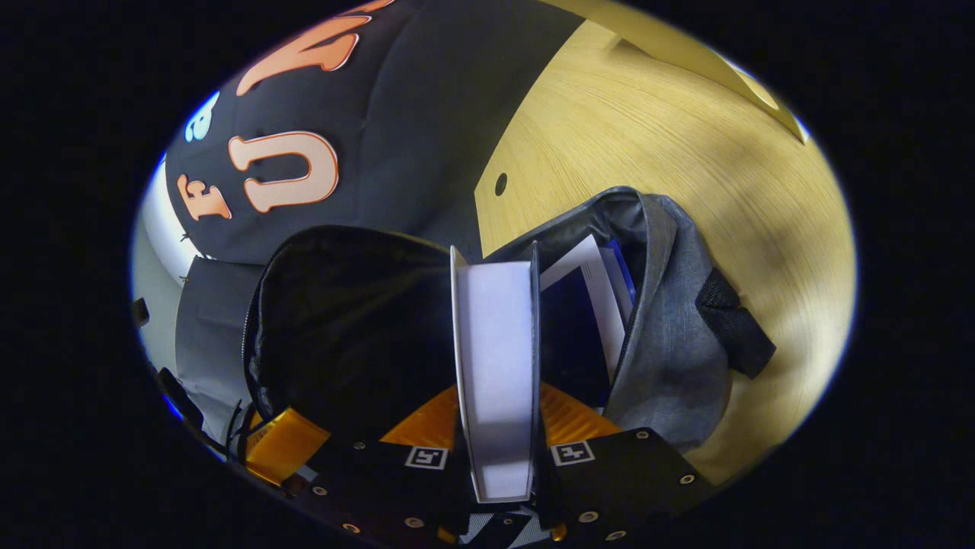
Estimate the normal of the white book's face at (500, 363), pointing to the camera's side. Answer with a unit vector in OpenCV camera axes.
(-0.03, -0.18, -0.98)
